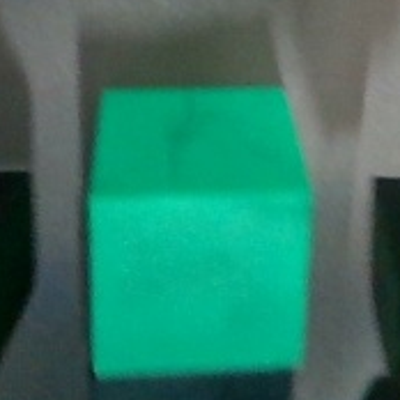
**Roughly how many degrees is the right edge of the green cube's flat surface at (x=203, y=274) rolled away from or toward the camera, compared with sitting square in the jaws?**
away by 5°

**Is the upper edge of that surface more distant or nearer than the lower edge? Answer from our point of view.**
nearer

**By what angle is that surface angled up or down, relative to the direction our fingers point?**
down by 2°

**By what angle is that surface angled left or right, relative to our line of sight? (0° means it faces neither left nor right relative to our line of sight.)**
right by 3°

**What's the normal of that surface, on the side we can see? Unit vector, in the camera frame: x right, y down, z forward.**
x=0.03, y=0.42, z=-0.91

